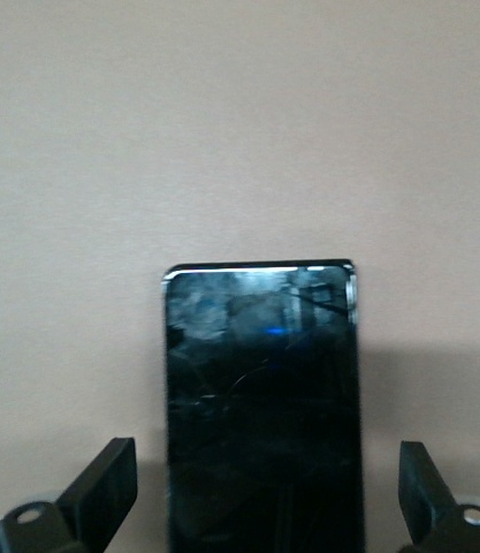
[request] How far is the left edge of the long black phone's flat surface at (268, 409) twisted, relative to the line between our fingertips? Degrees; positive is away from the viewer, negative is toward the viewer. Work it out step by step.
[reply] Normal (right, down, forward): (-0.12, -0.07, -0.99)
Line between the fingertips: (0.99, -0.02, -0.13)
Result: -1
